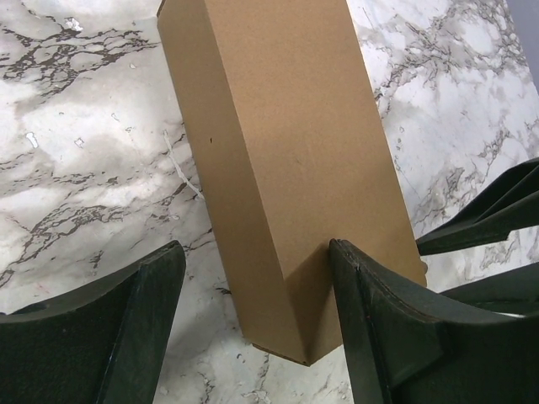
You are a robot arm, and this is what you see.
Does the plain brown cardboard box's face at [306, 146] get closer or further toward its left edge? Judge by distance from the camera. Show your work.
Normal (right, down, forward): (0.52, -0.15, -0.84)
Result: closer
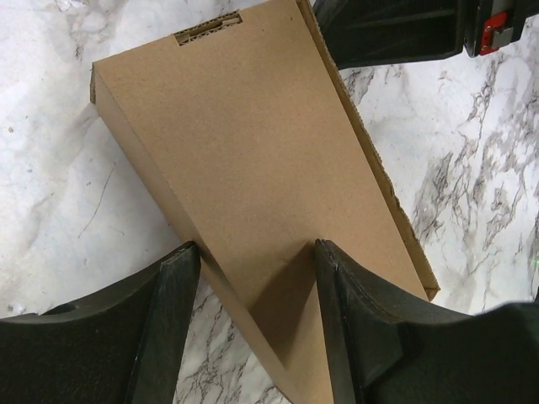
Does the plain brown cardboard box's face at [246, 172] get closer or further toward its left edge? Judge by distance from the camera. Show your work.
Normal (right, down, forward): (0.46, -0.02, -0.89)
Result: closer
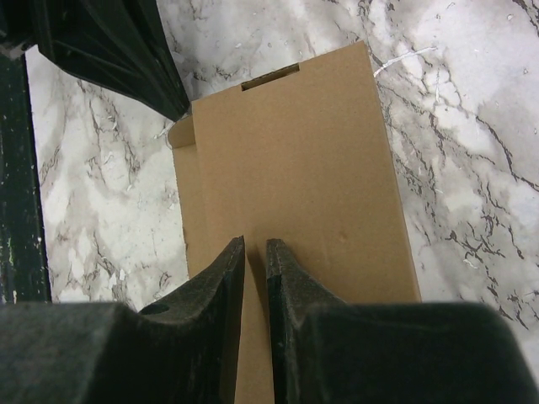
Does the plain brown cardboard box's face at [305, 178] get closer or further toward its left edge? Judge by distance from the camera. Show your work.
Normal (right, down, forward): (-0.38, -0.06, -0.92)
Result: further
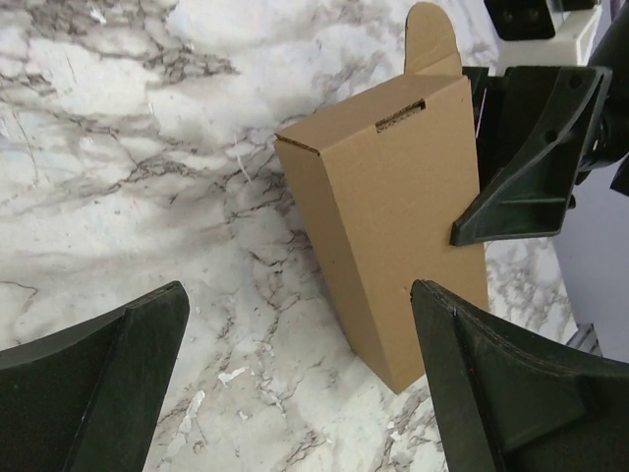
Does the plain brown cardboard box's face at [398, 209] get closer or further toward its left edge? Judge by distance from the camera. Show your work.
Normal (right, down, forward): (0.45, 0.35, -0.82)
Result: closer
